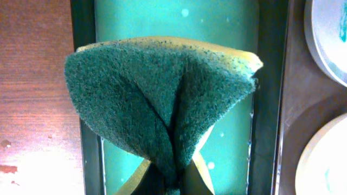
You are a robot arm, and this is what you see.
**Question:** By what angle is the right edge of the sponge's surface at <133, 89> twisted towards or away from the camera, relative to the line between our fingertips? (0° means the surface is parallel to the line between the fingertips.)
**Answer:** towards the camera by 2°

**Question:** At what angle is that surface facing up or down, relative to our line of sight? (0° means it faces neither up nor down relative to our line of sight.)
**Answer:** down by 12°

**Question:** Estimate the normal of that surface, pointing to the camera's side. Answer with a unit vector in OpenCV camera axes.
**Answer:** [-0.04, 0.24, -0.97]

